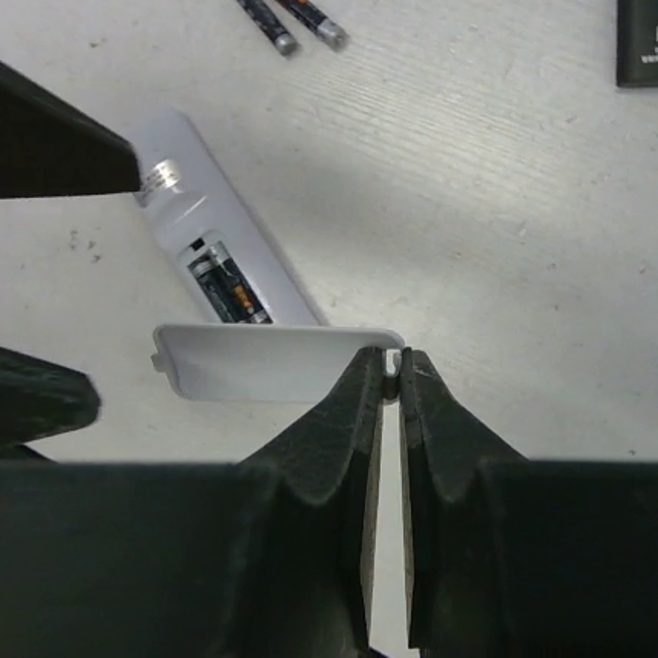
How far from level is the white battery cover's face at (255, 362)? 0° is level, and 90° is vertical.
33°
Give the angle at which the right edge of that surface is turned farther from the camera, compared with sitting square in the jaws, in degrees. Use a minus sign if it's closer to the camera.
-3
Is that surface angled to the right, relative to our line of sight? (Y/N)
N
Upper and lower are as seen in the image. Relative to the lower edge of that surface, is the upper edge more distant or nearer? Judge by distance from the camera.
nearer
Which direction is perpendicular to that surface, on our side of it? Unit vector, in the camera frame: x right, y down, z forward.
x=-0.14, y=0.64, z=-0.75
